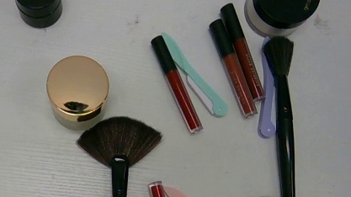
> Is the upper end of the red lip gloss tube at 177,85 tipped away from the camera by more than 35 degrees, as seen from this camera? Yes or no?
no
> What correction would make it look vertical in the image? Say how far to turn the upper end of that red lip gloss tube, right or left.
turn it right by 24 degrees
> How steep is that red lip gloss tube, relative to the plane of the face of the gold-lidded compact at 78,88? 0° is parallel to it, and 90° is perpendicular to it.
1 degree
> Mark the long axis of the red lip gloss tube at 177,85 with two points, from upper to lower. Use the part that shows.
155,37 and 197,131
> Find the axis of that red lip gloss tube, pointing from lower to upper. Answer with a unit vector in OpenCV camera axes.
x=-0.41, y=-0.88, z=0.23
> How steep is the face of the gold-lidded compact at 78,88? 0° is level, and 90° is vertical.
2 degrees
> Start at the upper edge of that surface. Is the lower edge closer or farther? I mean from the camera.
closer
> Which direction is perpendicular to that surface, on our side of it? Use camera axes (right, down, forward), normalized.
x=0.24, y=-0.33, z=-0.91
